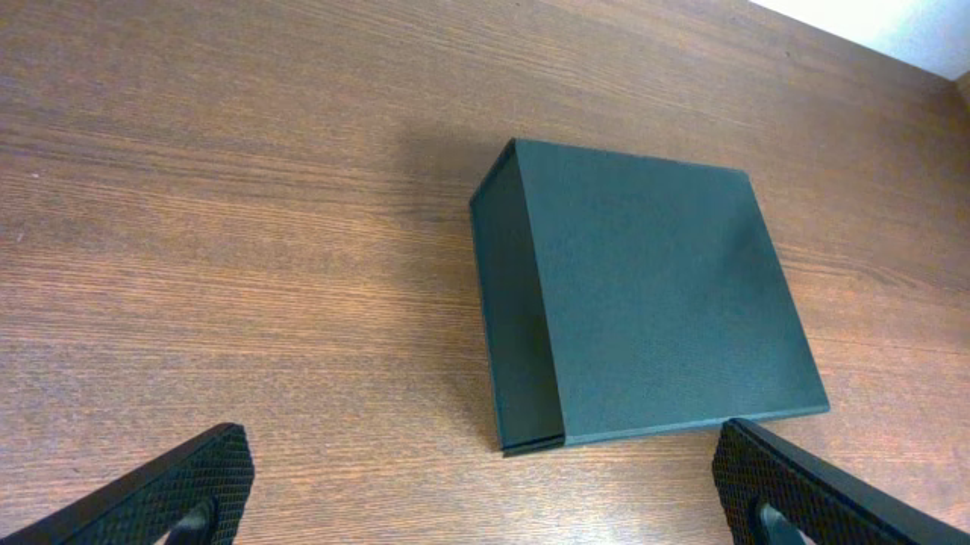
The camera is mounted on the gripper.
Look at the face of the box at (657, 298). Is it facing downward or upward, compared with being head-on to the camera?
up

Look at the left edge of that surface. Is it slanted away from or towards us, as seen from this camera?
towards

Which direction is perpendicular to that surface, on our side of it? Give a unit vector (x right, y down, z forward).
(0.37, -0.37, -0.85)

